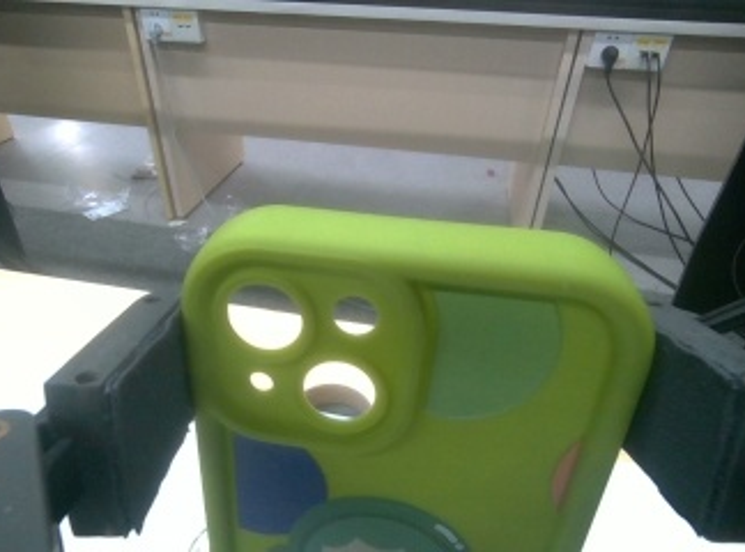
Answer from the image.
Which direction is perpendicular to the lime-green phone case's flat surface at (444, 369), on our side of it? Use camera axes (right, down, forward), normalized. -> x=-0.10, y=0.39, z=-0.92
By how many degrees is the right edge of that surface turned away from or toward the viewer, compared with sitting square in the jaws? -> toward by 8 deg
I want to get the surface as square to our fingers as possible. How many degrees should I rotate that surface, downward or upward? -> turn it up by 6 deg
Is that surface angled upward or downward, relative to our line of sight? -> down
